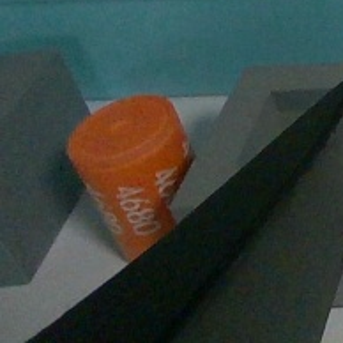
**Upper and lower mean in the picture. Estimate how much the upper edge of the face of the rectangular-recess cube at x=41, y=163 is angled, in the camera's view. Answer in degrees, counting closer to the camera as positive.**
3

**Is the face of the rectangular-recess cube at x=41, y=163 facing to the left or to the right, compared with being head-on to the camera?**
To the right

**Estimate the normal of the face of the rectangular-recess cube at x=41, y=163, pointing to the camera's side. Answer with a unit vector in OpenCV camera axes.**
[0.91, 0.01, -0.41]

